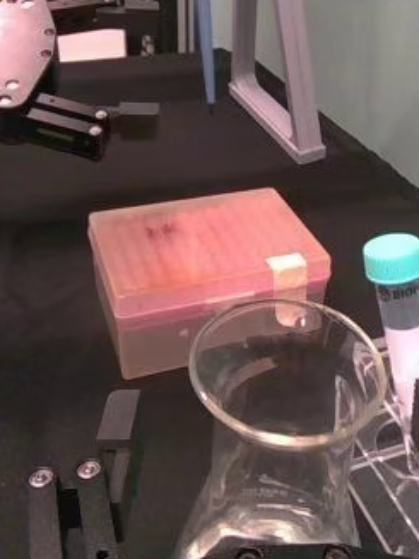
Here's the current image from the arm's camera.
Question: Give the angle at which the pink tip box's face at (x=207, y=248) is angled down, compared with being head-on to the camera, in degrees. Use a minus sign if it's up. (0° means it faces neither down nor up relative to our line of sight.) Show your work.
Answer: Normal (right, down, forward): x=0.04, y=-0.78, z=-0.63
Result: -54

